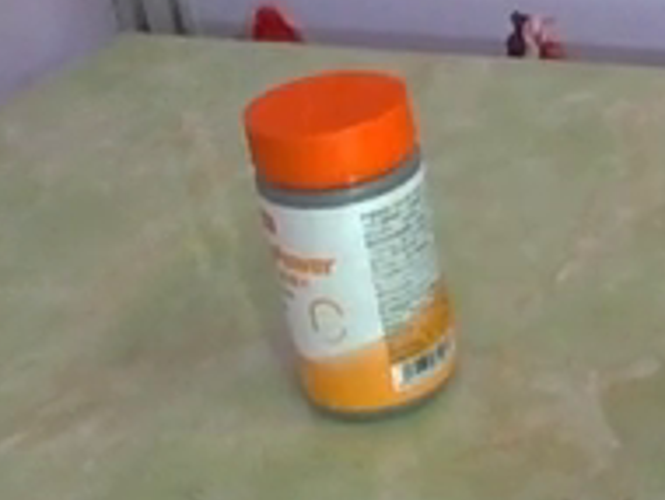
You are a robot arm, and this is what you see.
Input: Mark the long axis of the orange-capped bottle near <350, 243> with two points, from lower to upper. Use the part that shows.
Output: <372, 416> and <329, 72>
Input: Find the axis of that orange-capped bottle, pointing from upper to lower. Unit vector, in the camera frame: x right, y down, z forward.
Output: [0.12, 0.90, 0.42]
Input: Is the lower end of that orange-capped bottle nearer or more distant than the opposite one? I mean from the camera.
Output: more distant
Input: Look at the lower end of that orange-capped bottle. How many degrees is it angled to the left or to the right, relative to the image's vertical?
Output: right by 7°
